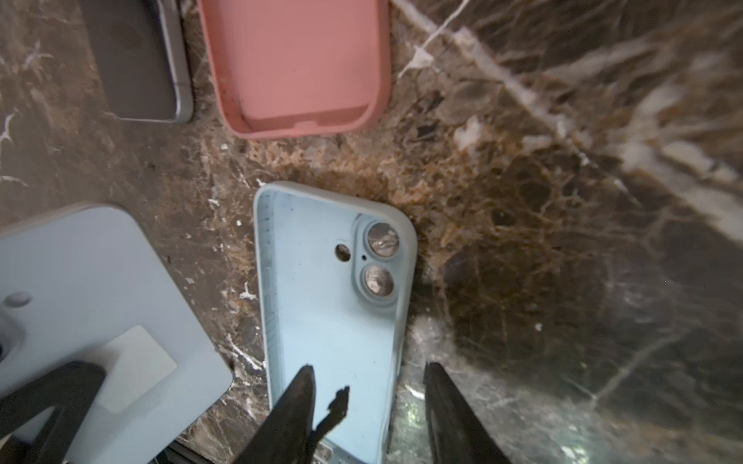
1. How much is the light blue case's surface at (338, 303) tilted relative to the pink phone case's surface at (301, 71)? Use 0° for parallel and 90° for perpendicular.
2 degrees.
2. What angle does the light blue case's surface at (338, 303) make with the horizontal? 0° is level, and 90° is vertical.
2 degrees.
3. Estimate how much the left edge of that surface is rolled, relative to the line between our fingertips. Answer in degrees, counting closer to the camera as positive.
-25
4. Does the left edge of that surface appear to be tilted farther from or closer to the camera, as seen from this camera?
Farther from the camera.
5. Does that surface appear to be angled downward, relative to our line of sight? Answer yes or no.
Yes.
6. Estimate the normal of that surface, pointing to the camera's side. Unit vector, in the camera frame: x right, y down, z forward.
x=-0.41, y=0.32, z=-0.86
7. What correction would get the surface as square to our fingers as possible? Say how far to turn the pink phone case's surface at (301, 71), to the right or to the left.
Turn it to the right by 26 degrees.
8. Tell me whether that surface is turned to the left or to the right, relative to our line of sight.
To the left.
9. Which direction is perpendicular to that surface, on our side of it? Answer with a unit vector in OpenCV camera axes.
x=-0.43, y=0.32, z=-0.84
